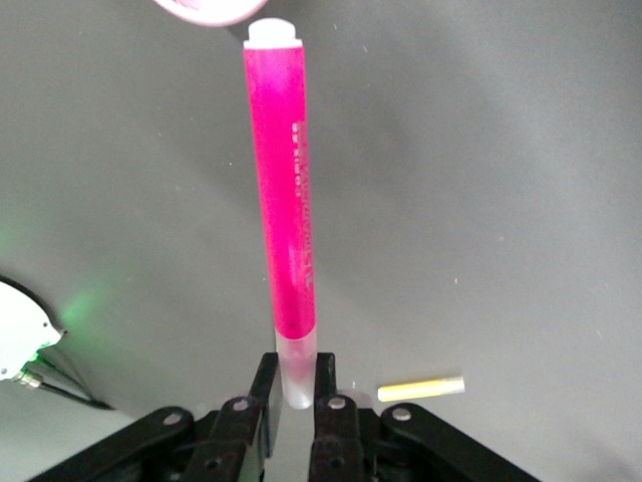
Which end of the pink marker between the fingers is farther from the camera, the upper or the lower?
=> Lower.
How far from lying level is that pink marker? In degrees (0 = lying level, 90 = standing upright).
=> 5°.
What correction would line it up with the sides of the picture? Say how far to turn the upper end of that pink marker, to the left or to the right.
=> Turn it 5° right.
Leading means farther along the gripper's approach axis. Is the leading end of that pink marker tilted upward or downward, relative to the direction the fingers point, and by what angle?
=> 60° down.
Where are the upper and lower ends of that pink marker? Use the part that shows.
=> (270,18) and (302,408)
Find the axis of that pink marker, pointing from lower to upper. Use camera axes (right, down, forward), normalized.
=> (-0.02, -0.82, -0.57)
